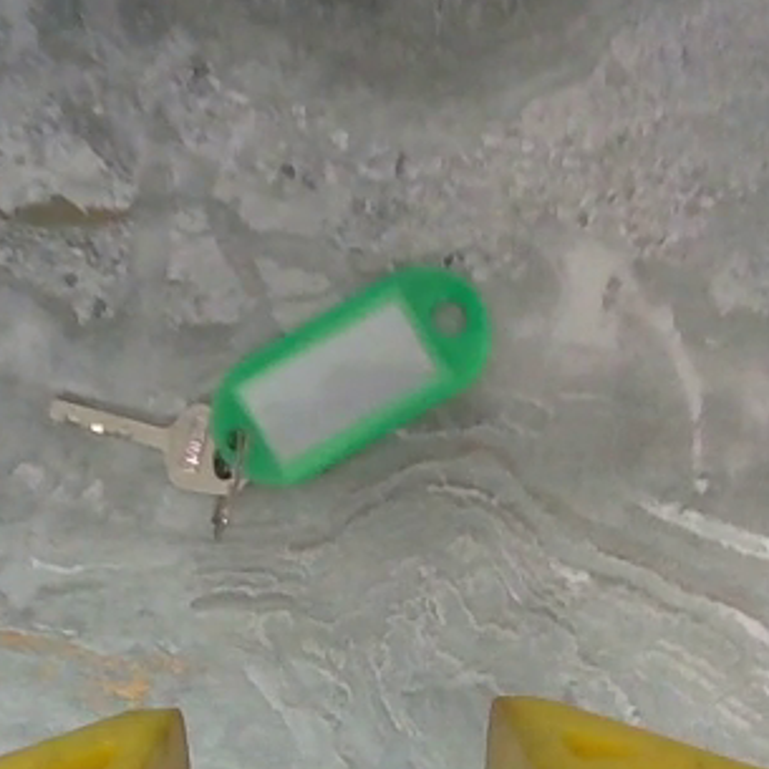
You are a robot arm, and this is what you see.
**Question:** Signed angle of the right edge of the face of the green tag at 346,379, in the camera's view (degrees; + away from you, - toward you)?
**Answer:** -3

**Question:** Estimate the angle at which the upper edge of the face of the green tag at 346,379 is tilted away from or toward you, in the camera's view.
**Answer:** away by 1°

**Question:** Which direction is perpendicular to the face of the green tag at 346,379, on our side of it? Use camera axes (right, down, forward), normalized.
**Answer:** [-0.02, -0.02, -1.00]

